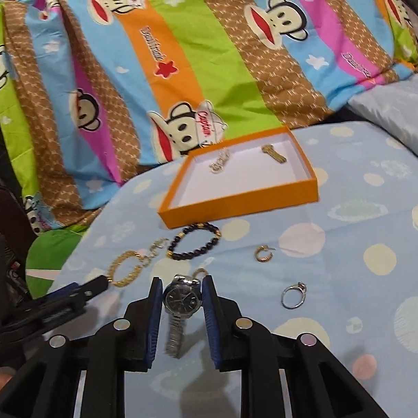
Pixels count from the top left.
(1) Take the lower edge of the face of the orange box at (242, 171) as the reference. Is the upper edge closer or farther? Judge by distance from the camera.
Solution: farther
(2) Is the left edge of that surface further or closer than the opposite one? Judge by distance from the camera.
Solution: further
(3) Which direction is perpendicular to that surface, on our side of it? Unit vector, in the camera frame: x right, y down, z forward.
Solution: x=-0.37, y=-0.75, z=-0.55
